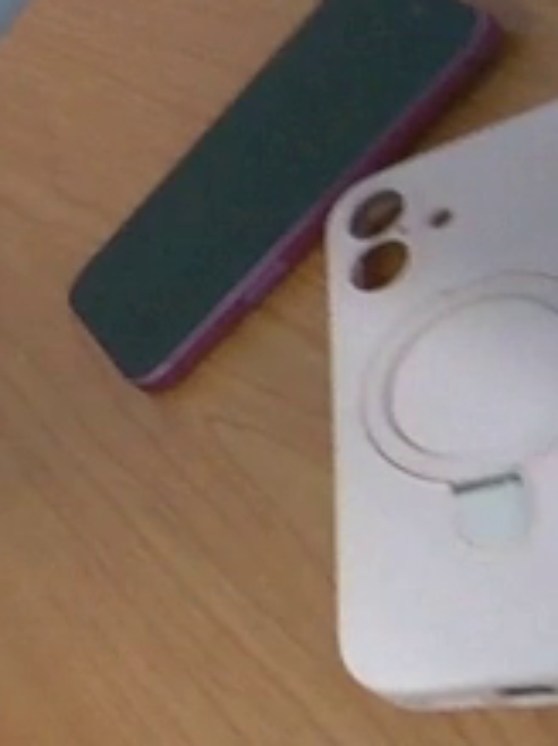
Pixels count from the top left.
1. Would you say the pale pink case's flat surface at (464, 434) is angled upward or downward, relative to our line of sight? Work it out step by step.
Normal (right, down, forward): (-0.61, -0.46, -0.65)
Result: up
